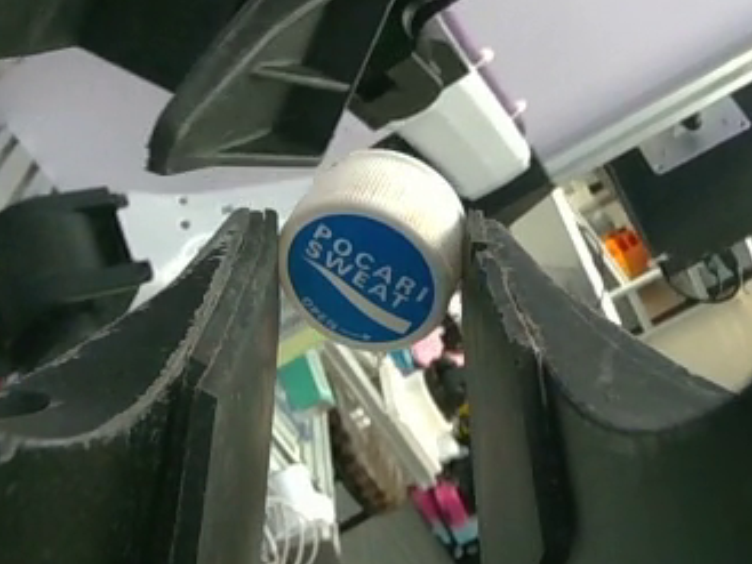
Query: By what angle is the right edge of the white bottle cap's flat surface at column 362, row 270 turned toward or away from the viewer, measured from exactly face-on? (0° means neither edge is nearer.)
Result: 18° toward
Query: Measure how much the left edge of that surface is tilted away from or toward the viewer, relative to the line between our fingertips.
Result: 15° away
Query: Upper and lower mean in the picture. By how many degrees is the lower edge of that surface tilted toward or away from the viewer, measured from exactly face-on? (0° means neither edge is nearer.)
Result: 30° away
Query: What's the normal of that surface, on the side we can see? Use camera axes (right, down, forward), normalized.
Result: x=-0.26, y=0.49, z=-0.83
